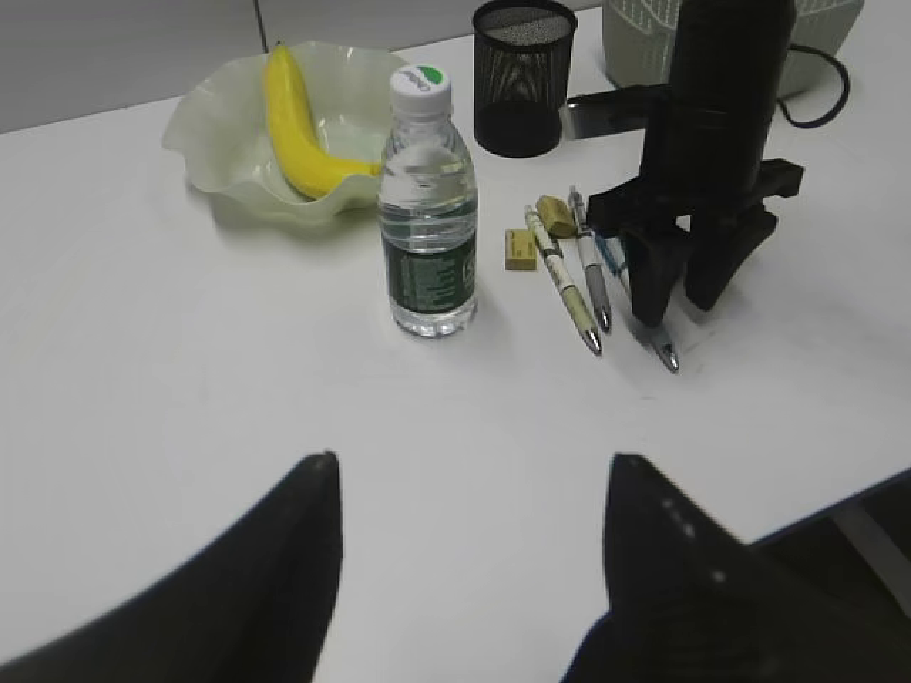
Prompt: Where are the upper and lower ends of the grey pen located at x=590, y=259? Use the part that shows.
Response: x=573, y=186 and x=607, y=332

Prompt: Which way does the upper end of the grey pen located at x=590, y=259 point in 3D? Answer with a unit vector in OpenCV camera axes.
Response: x=-0.03, y=-0.75, z=0.66

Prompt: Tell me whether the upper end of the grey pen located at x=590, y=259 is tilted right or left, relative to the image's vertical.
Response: left

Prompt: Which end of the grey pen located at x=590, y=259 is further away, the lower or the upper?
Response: upper

